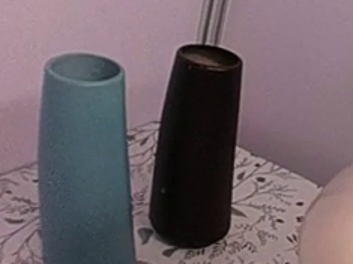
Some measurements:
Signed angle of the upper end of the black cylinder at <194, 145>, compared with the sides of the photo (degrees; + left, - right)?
-6
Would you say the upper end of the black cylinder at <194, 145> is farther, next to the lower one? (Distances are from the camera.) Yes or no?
no
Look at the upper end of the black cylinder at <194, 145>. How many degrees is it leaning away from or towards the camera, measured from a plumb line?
away by 2 degrees
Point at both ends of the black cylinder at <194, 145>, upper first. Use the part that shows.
<208, 45> and <187, 247>
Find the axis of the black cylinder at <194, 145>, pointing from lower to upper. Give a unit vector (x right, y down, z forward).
[0.11, -0.90, -0.42]
